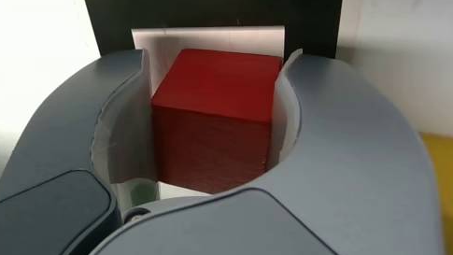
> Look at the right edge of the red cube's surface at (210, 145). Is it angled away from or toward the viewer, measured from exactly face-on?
toward
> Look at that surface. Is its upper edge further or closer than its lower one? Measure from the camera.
closer
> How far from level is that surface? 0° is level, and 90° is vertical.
5°
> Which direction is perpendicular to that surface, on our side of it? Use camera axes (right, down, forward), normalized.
[-0.18, 0.60, -0.78]
